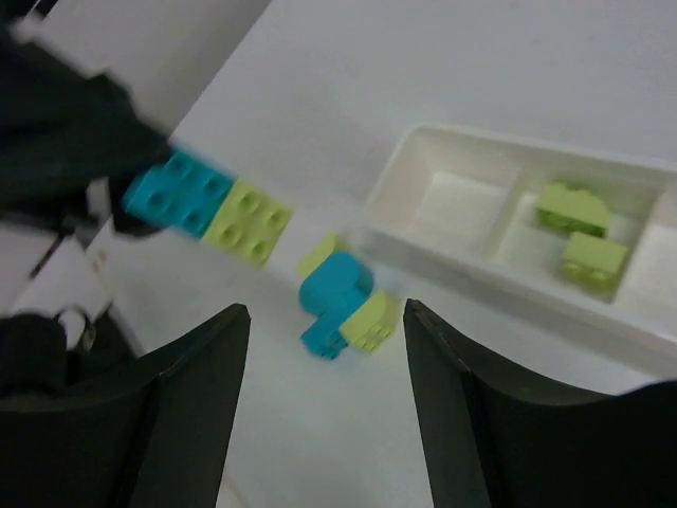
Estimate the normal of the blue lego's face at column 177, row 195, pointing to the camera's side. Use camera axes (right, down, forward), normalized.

x=0.50, y=0.26, z=-0.83

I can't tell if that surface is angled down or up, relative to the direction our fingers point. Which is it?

up

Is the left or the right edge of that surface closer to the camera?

left

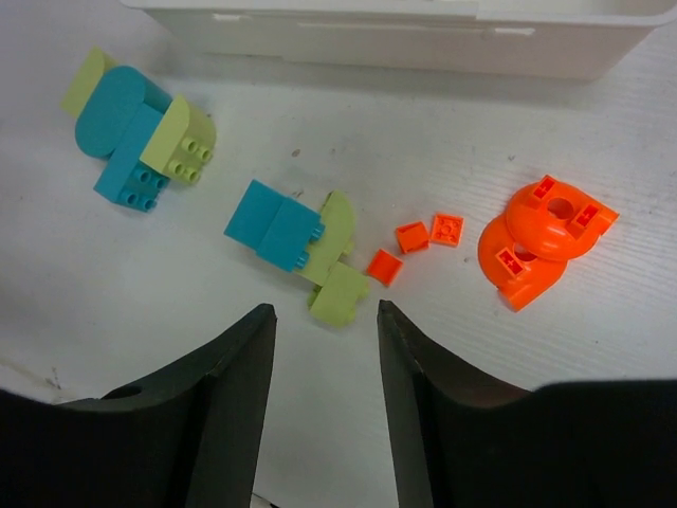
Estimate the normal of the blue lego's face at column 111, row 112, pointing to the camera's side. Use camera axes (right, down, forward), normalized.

x=-0.22, y=-0.09, z=-0.97

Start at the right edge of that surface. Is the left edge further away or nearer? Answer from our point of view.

further away

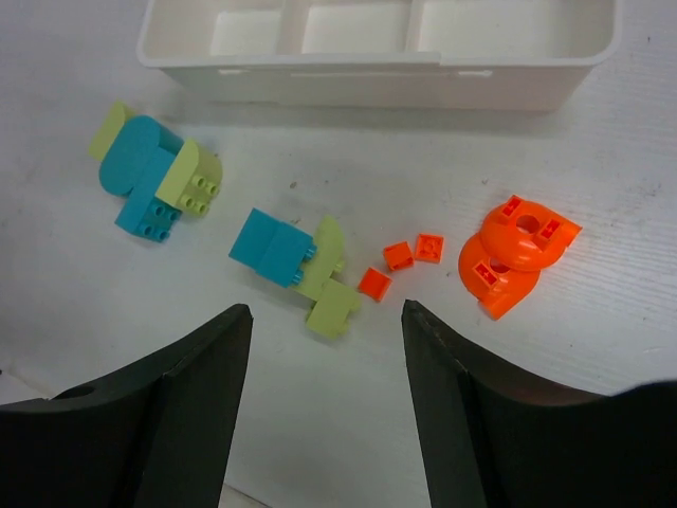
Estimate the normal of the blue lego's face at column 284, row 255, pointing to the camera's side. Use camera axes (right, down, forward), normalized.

x=0.08, y=-0.04, z=-1.00

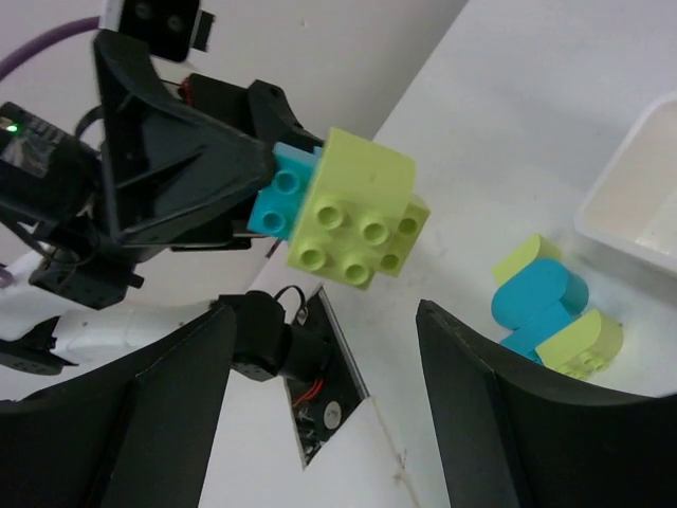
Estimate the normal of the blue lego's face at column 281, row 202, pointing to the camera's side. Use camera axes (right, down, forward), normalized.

x=0.04, y=0.38, z=-0.93

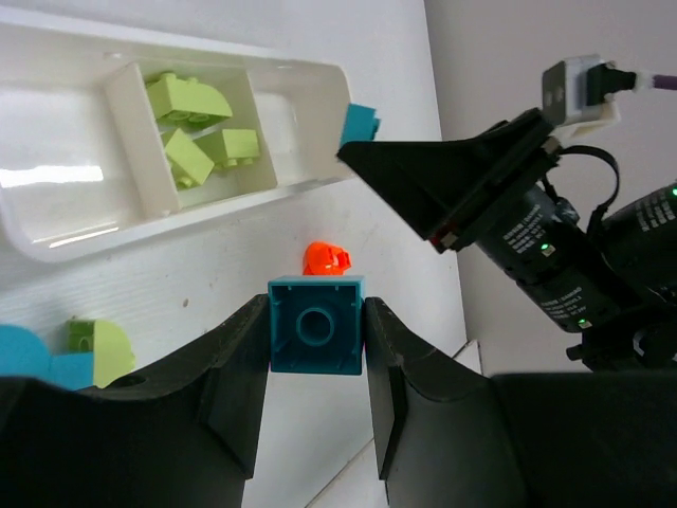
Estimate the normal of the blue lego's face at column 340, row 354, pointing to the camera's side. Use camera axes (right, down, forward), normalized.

x=-0.08, y=-0.07, z=-0.99

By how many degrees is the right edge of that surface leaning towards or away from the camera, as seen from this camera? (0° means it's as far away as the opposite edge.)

towards by 4 deg

